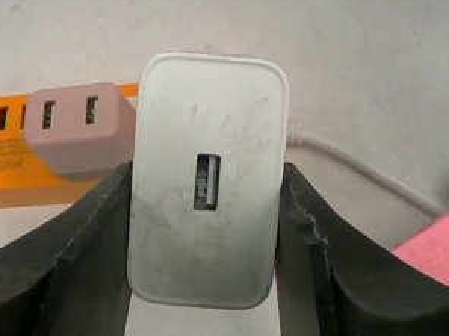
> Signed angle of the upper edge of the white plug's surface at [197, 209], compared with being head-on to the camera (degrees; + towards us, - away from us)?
11
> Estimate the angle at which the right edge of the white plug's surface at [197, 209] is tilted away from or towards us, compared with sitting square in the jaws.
2° away from us.
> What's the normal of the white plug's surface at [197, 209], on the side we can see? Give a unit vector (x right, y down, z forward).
(0.03, 0.12, -0.99)
